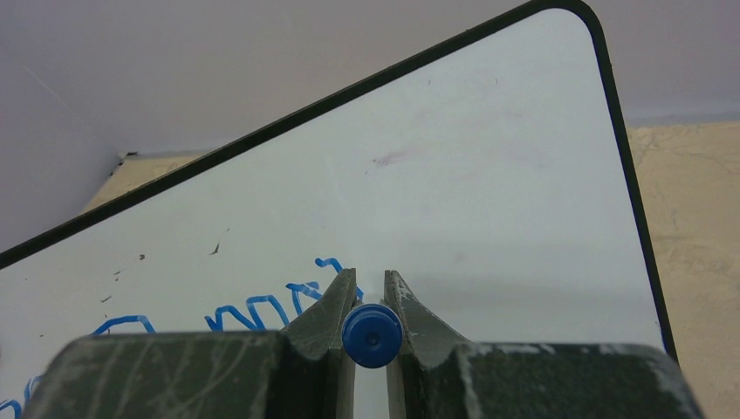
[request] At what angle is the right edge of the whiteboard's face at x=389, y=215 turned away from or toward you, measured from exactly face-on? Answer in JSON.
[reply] {"direction": "away", "degrees": 7}
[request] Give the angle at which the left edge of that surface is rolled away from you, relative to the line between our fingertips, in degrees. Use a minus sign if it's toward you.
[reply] -4
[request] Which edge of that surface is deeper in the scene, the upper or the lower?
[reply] Lower
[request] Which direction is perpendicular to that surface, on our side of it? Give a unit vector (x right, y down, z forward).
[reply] x=0.06, y=0.22, z=-0.97
